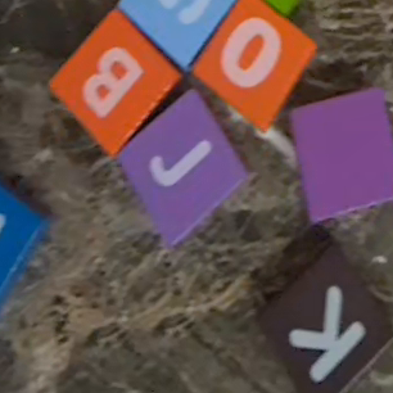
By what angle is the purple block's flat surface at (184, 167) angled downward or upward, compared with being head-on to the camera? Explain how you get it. Normal (right, down, forward): (-0.08, -0.01, -1.00)
Result: Upward by 2 degrees
